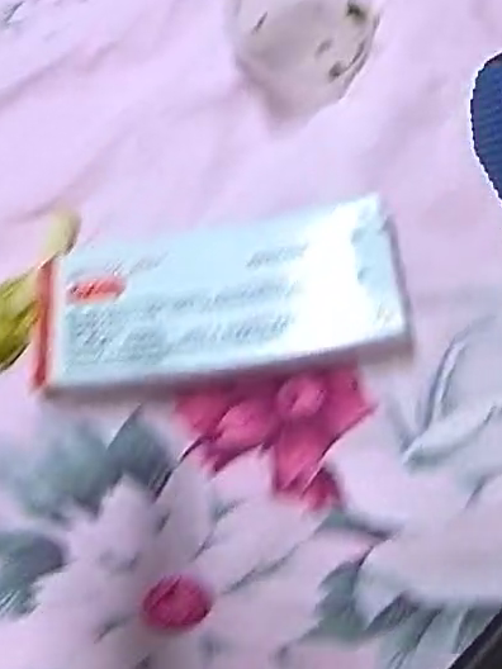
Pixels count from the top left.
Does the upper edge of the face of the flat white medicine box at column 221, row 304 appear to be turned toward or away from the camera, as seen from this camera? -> away
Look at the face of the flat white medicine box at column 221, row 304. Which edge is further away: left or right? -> left
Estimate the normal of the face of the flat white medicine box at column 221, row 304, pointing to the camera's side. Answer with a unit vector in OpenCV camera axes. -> x=-0.20, y=-0.31, z=-0.93
